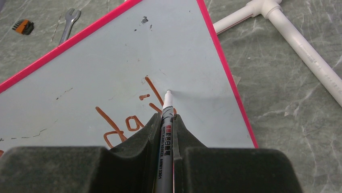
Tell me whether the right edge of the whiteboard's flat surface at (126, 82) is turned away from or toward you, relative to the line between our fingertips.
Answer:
away from me
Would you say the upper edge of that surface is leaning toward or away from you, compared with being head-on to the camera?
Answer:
toward me
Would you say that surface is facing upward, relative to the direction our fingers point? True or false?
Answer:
true
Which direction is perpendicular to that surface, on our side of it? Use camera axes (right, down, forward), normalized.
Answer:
[0.23, 0.50, -0.83]
